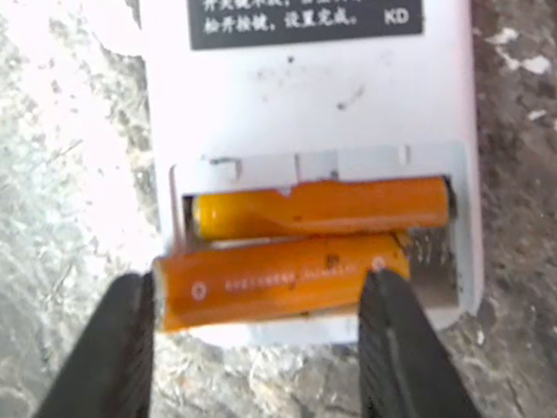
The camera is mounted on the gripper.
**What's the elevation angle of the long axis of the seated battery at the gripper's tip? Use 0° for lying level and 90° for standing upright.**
2°

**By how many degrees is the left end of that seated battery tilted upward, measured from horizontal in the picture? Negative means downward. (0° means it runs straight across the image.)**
-4

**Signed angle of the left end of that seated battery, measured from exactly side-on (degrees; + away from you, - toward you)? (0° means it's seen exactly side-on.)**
-5

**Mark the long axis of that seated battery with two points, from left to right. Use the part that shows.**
(192, 220) and (450, 201)

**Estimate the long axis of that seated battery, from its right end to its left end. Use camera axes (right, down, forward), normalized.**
[-1.00, 0.07, -0.02]

